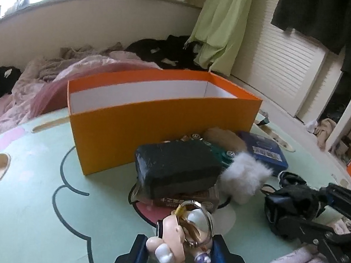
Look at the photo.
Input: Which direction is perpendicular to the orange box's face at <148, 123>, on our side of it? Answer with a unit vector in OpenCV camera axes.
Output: x=0.47, y=0.45, z=-0.76
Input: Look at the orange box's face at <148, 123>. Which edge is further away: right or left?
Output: the right edge
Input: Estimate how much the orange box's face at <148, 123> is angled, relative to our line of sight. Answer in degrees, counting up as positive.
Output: -26
